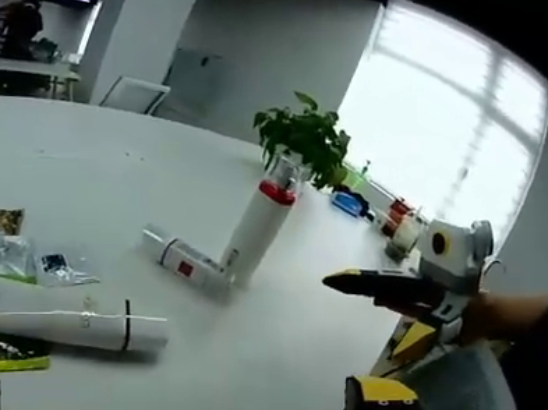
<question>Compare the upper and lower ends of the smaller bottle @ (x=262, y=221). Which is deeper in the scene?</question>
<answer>The lower end</answer>
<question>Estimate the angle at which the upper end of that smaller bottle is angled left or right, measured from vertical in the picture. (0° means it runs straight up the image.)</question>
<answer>Right by 29°</answer>
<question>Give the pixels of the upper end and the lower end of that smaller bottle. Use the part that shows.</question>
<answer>(x=294, y=161) and (x=228, y=280)</answer>
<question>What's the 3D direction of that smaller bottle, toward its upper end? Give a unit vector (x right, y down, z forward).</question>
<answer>(0.48, -0.86, -0.17)</answer>
